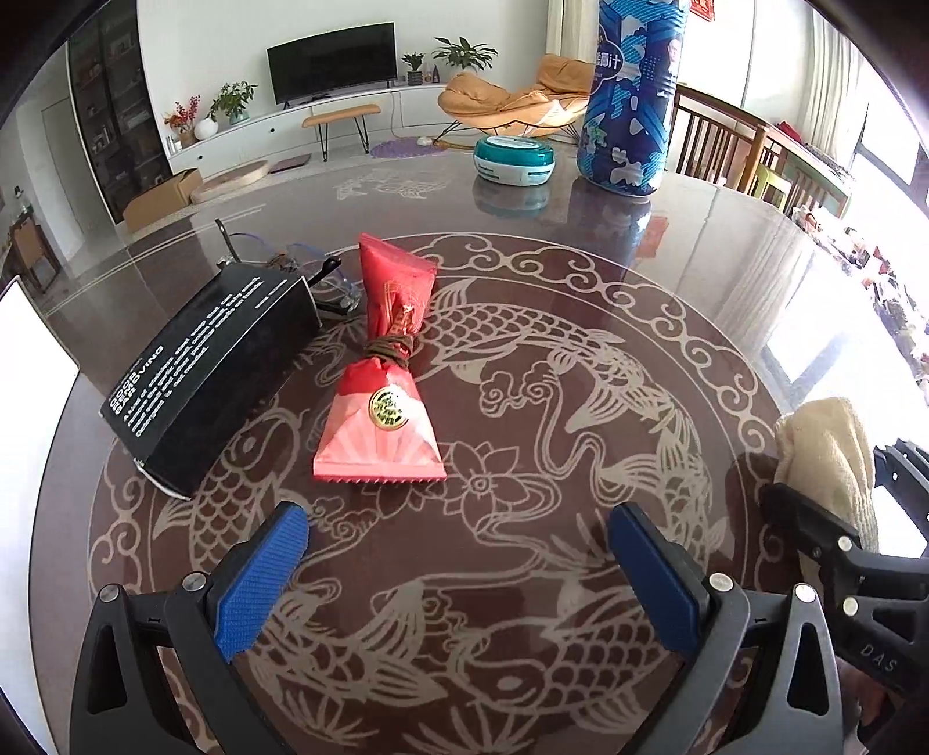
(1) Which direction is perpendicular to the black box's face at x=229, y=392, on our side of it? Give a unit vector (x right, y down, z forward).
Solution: (0.91, 0.35, -0.21)
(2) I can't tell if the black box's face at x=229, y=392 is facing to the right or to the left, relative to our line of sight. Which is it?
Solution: To the right.
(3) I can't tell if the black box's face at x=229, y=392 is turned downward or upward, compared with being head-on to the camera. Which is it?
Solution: Downward.
